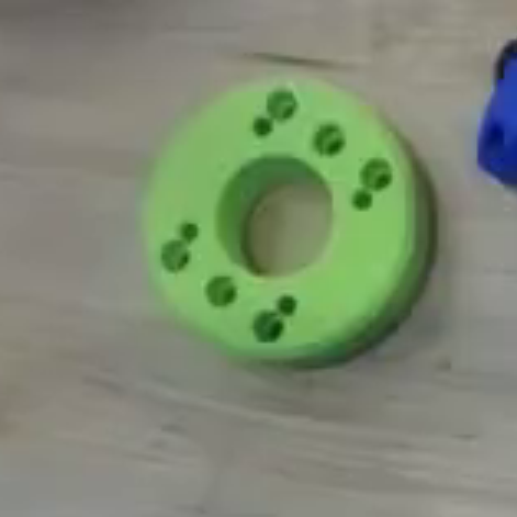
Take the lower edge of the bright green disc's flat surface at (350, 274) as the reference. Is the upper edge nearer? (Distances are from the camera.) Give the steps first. Normal (right, down, forward): [-0.40, -0.26, -0.88]
Result: no
